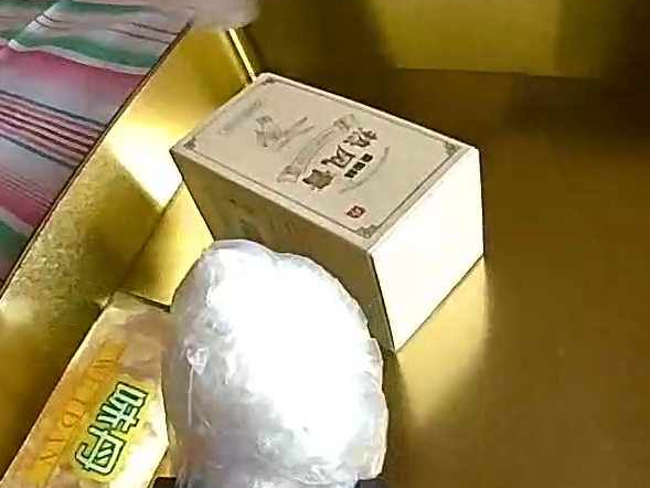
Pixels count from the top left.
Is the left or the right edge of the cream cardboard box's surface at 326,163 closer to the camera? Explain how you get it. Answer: Normal (right, down, forward): [-0.26, -0.63, -0.73]
Result: the right edge
